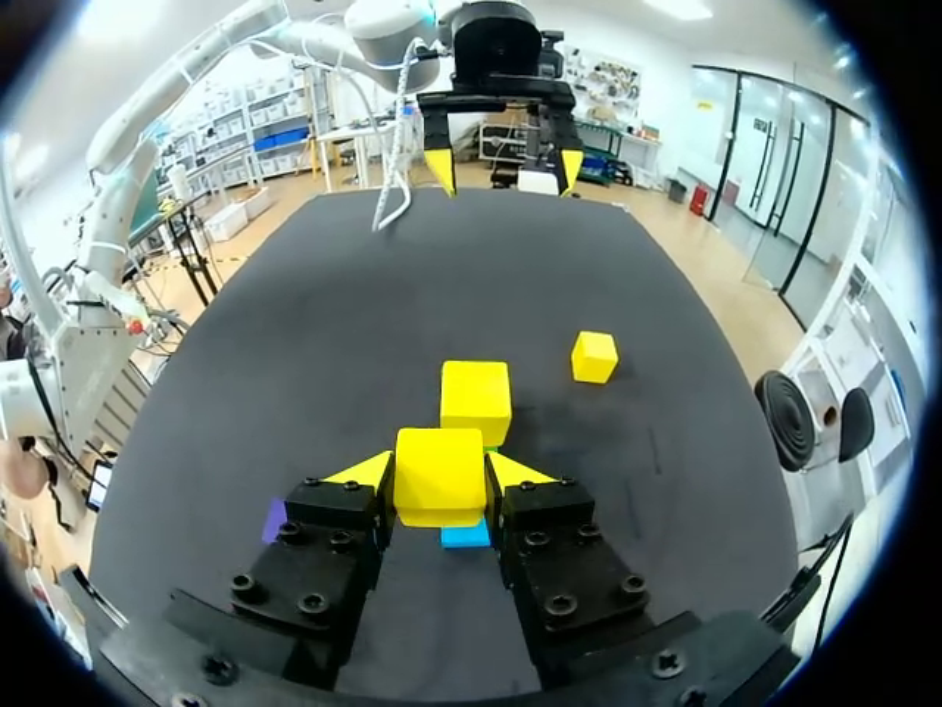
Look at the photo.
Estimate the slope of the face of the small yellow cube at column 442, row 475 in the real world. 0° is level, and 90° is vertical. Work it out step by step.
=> Normal (right, down, forward): x=0.07, y=-0.69, z=-0.72
Up: x=0.06, y=-0.67, z=-0.74
Result: 1°
